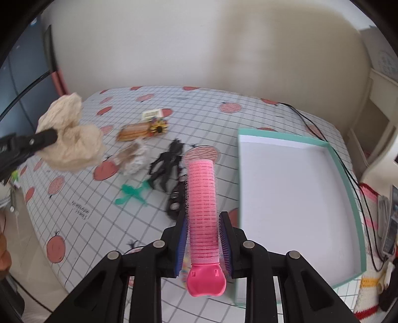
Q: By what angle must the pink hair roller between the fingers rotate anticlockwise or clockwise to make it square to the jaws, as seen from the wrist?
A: turn it clockwise by 3 deg
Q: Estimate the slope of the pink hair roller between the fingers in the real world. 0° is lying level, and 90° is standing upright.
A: 14 deg
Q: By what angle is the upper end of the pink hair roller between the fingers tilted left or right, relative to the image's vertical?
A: left by 3 deg
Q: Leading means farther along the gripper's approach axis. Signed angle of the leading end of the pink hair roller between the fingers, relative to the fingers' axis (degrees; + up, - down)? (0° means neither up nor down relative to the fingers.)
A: 51
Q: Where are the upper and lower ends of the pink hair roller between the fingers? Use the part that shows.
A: (199,147) and (207,296)
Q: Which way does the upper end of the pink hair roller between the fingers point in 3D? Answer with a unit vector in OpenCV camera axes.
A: (-0.04, -0.87, 0.48)
